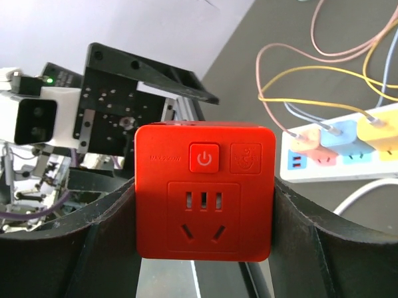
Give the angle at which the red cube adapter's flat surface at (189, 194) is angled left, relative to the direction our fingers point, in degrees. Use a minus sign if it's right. 1
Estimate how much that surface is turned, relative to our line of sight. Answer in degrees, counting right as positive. -5
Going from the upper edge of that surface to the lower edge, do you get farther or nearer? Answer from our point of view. Farther.
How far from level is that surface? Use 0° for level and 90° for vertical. 60°.
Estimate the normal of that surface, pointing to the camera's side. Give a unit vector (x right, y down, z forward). [-0.05, 0.12, -0.99]
